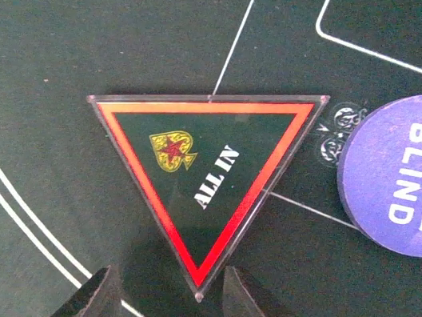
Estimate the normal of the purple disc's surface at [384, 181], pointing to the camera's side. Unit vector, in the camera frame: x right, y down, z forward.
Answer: x=0.00, y=-0.03, z=-1.00
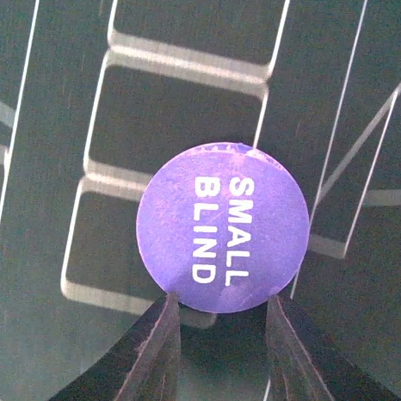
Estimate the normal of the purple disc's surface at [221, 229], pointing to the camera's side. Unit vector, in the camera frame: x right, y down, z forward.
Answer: x=-0.06, y=0.13, z=-0.99
